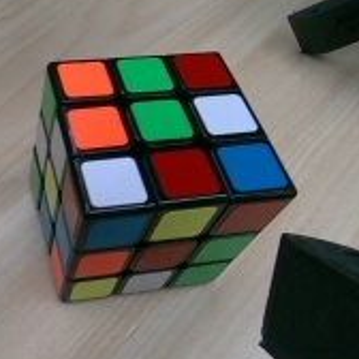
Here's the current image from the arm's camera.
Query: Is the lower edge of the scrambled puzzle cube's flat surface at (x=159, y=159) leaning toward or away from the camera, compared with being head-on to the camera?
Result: Toward
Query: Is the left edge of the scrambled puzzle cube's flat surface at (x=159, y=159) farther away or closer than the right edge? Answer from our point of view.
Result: Closer
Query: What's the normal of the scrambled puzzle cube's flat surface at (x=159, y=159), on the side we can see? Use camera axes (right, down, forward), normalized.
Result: [0.31, -0.58, -0.75]
